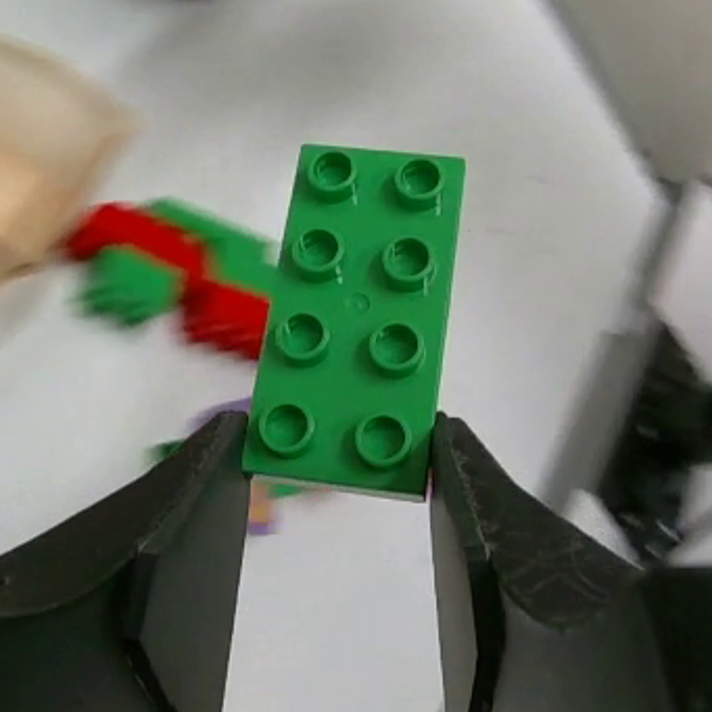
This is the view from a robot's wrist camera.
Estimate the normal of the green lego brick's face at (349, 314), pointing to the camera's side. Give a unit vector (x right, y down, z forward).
x=-0.06, y=-0.35, z=-0.93
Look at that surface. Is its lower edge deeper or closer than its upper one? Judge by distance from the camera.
closer
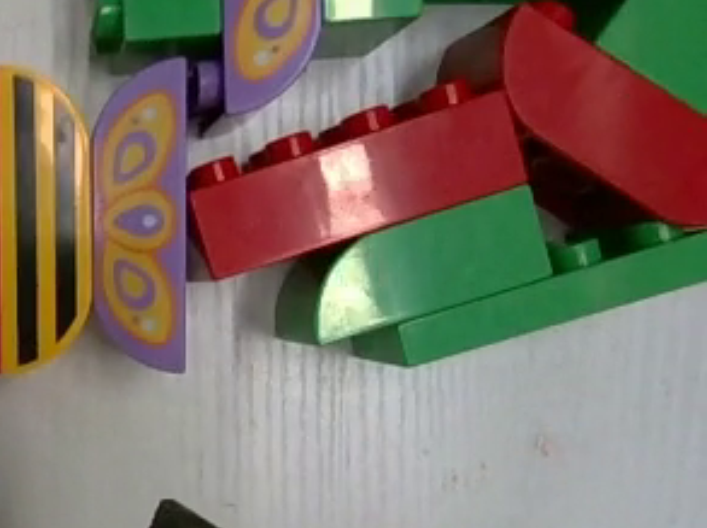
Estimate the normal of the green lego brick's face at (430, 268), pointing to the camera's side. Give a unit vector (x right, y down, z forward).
x=0.32, y=-0.04, z=-0.95
